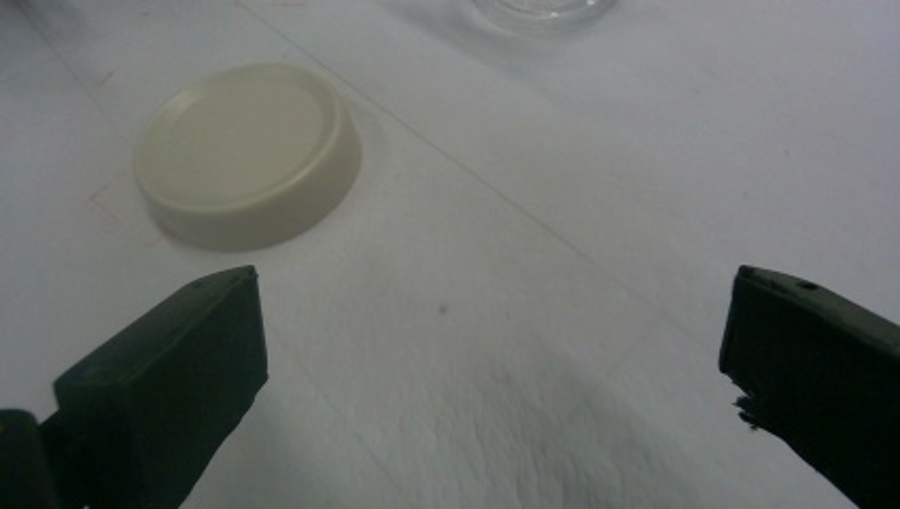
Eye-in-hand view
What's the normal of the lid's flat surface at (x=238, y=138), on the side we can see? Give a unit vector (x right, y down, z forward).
x=-0.06, y=-0.54, z=-0.84

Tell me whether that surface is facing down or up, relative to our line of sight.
Up.

